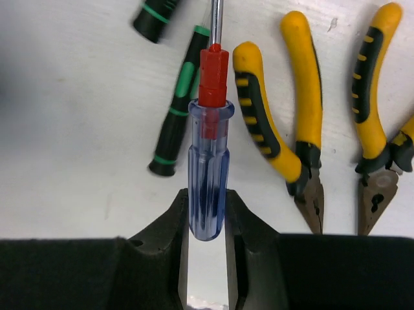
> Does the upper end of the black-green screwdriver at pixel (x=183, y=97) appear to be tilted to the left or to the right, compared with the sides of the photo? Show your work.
Ends: upper (x=208, y=9); lower (x=161, y=175)
Result: right
